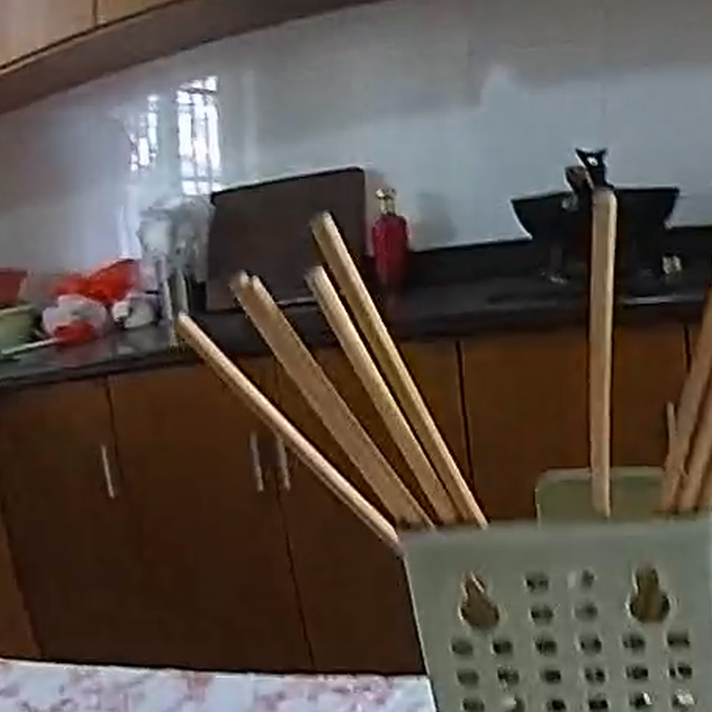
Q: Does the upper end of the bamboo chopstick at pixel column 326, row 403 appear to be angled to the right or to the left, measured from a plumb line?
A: left
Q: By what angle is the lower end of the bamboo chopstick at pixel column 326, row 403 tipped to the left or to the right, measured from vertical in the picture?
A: right by 36°
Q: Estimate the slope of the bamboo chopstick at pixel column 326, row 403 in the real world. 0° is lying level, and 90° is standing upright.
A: 60°
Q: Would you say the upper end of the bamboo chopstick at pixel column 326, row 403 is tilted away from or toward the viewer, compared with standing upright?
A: toward
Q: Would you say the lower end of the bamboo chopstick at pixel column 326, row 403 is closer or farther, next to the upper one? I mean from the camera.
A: farther
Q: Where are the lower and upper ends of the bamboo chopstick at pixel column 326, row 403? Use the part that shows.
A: column 420, row 528 and column 237, row 275
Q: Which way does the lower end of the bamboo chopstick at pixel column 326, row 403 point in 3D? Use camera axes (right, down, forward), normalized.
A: x=0.55, y=0.78, z=0.31
